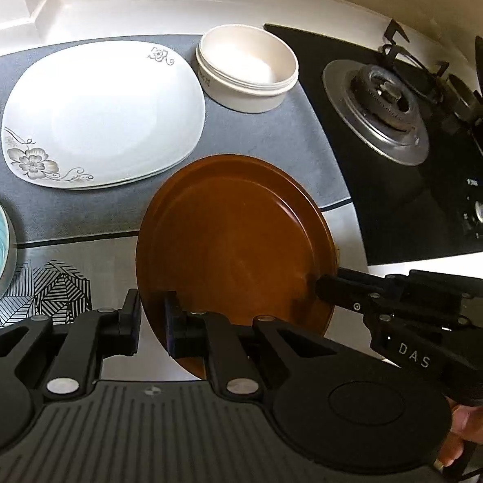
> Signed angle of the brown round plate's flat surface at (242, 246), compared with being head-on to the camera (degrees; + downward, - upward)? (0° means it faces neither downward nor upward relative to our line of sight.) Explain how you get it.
Normal (right, down, forward): [0.50, -0.16, -0.85]
Result: -10
